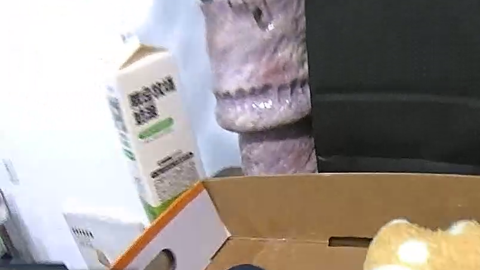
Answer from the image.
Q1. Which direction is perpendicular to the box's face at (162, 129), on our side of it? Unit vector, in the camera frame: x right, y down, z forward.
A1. (0.49, 0.14, -0.86)

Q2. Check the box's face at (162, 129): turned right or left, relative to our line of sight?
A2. right

